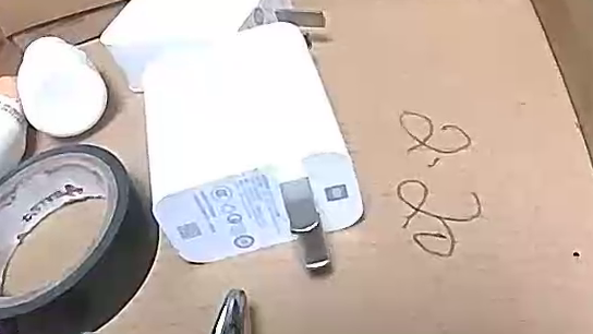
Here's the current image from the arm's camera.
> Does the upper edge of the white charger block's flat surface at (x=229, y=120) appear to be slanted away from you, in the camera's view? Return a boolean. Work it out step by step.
Normal (right, down, forward): (-0.25, -0.67, -0.70)
Result: true
